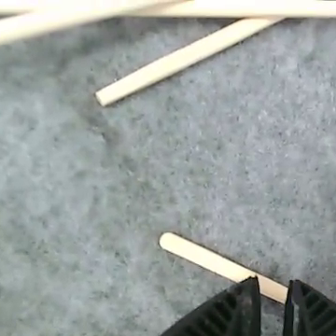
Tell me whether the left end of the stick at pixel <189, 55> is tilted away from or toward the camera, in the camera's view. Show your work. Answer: Ends: left <98, 99>; right <278, 12>
Axis, right to left (right, down, forward): x=-0.84, y=0.51, z=-0.15
Result: toward
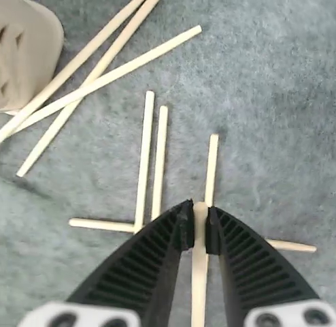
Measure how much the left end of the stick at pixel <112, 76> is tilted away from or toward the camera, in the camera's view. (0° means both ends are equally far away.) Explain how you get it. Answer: Ends: left <12, 129>; right <201, 28>
Axis, right to left (right, down, forward): x=-0.87, y=0.49, z=0.11
Result: away by 7 degrees
